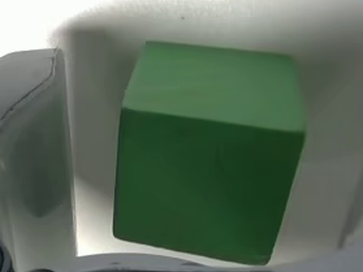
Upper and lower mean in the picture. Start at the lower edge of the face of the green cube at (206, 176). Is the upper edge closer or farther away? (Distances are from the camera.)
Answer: Closer.
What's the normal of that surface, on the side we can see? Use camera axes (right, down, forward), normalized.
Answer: x=-0.04, y=0.44, z=-0.90
